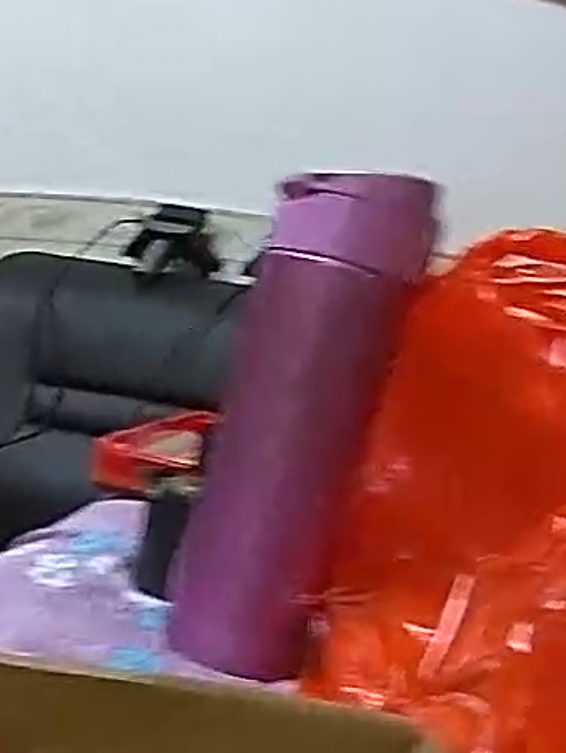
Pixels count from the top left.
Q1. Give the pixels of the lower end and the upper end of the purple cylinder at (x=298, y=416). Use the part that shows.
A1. (x=229, y=674) and (x=368, y=163)

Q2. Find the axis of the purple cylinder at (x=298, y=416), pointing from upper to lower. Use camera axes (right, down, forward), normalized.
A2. (-0.25, 0.97, -0.02)

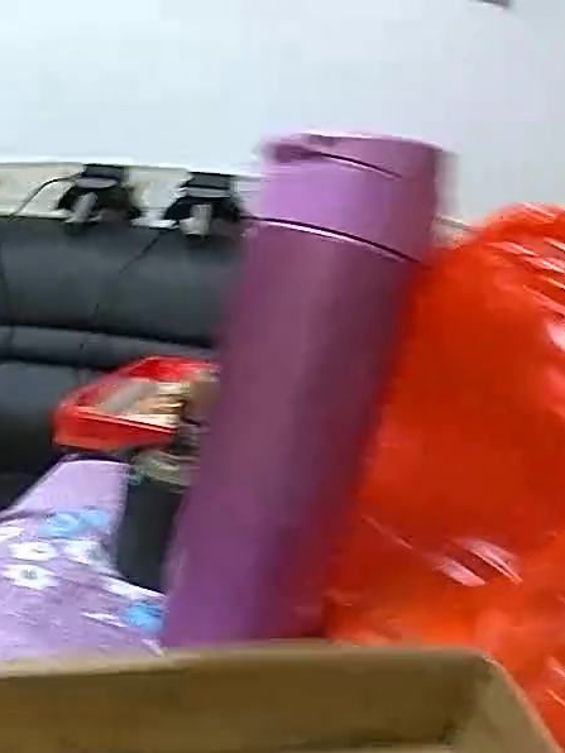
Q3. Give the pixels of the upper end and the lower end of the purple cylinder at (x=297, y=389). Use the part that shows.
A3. (x=370, y=127) and (x=221, y=660)

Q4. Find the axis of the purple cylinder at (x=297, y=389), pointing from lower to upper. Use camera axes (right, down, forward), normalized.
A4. (0.26, -0.96, -0.06)

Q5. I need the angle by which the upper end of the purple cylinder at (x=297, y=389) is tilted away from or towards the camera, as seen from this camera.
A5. Towards the camera by 5°.

